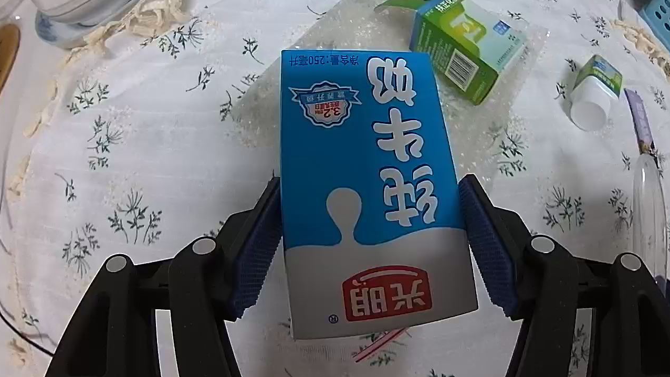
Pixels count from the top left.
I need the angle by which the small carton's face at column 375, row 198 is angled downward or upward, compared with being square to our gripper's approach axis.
42 degrees up.
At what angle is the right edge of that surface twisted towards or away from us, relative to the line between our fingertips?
9 degrees away.
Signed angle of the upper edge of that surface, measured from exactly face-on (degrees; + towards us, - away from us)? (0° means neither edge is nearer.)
-10
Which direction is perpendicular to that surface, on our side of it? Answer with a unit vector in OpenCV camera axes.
[0.06, -0.20, -0.98]
